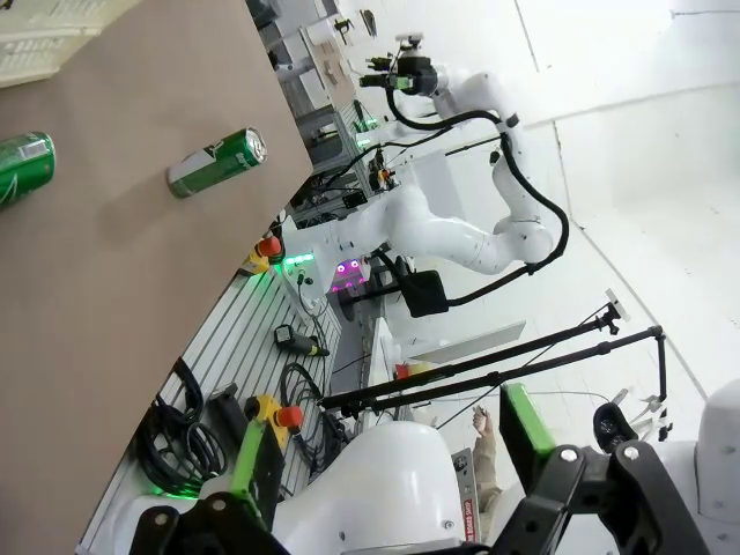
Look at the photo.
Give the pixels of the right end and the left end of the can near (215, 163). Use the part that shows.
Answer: (262, 141) and (169, 187)
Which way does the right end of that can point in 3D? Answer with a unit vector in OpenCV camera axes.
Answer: (0.93, -0.27, -0.26)
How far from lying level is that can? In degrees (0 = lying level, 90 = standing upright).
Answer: 88°.
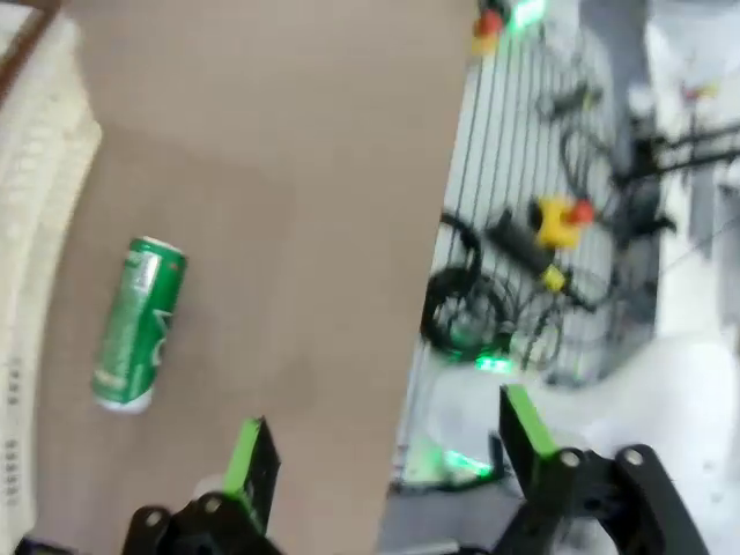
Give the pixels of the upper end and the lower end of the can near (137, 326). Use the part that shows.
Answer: (163, 242) and (117, 412)
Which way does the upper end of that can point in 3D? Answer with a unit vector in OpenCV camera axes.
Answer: (0.28, -0.95, 0.16)
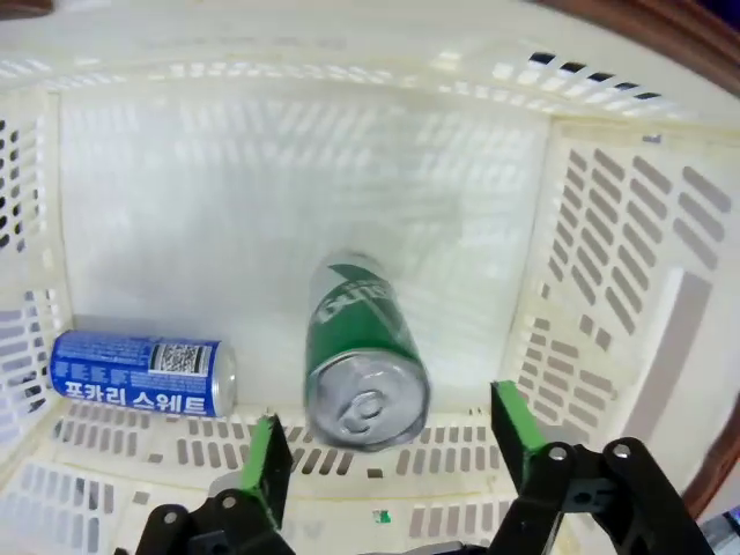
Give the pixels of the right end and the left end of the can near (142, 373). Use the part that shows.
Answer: (235, 382) and (50, 360)
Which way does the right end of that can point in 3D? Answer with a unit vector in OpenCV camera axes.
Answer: (0.99, 0.07, 0.12)
